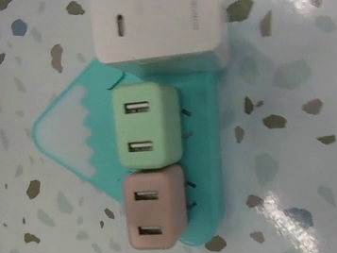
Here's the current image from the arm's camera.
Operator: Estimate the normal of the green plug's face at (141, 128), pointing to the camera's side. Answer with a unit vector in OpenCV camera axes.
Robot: x=-0.24, y=0.01, z=-0.97
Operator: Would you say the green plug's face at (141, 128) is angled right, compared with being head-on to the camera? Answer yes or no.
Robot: no
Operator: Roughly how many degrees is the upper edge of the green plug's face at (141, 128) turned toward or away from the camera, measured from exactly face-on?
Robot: 1° toward
